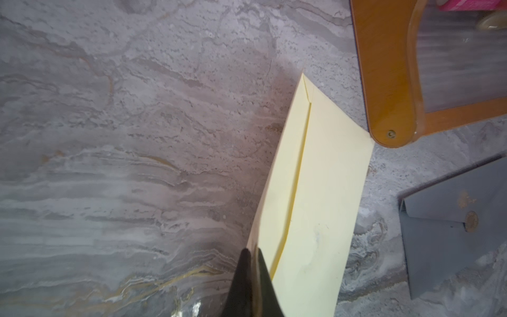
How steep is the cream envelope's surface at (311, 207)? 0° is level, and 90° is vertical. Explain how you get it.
Normal (right, down, forward): [0.33, 0.02, -0.94]
Up: [0.30, 0.01, -0.95]
Result: 2°
